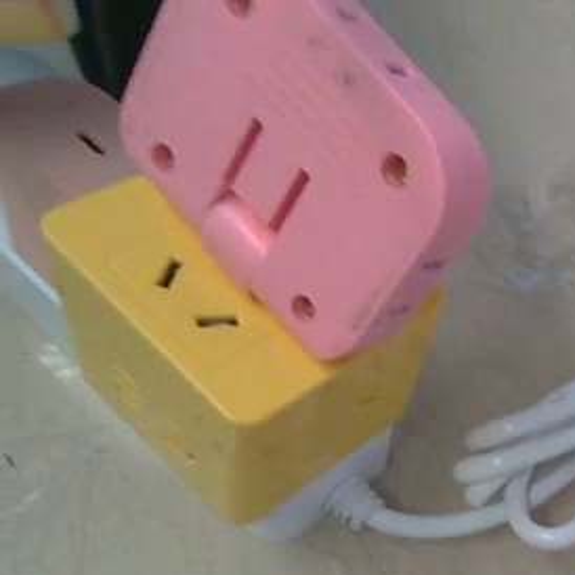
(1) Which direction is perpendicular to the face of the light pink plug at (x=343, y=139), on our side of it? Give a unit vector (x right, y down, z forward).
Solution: [-0.68, 0.16, -0.71]
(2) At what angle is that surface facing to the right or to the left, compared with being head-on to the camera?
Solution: left by 40°
